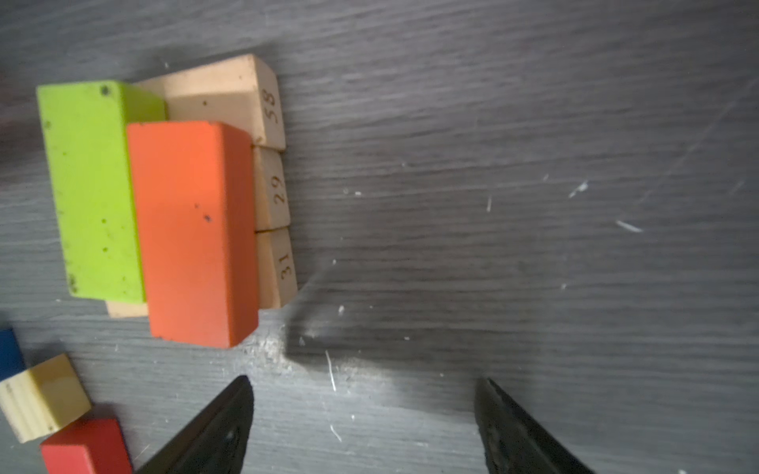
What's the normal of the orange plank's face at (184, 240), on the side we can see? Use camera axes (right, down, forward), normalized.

[-0.11, 0.14, -0.98]

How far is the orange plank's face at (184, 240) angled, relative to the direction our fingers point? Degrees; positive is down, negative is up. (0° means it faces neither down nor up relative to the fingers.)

-19

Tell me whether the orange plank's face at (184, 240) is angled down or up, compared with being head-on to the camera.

Down.

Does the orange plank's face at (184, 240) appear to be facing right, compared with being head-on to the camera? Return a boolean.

False

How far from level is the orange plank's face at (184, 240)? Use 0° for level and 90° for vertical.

3 degrees.

